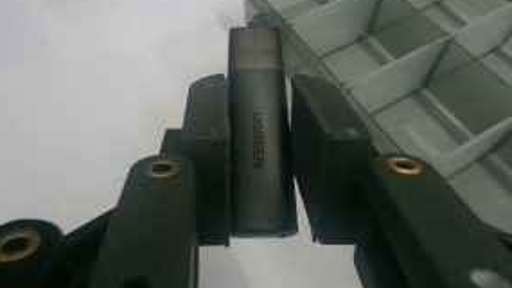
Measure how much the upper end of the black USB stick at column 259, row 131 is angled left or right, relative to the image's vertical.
2 degrees left

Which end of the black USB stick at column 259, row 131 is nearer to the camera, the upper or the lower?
the lower end

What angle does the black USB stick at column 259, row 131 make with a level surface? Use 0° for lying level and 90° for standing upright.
2 degrees

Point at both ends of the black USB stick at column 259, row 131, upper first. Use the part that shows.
column 255, row 28 and column 263, row 236

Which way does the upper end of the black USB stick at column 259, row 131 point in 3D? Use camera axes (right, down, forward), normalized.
[-0.03, -0.89, 0.45]

